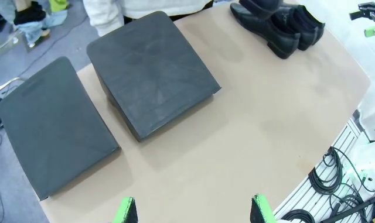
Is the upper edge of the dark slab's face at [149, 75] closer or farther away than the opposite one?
Farther away.
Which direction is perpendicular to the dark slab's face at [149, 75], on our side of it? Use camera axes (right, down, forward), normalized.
x=0.24, y=-0.21, z=-0.95
